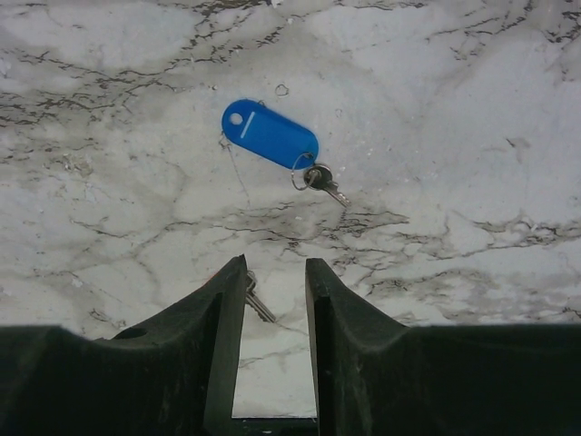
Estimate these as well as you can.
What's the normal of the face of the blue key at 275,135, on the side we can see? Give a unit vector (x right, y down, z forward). x=0.05, y=0.53, z=-0.85
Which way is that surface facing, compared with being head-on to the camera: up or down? Down
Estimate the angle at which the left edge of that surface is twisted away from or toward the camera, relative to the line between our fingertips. Toward by 2°
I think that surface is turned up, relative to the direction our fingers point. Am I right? Yes
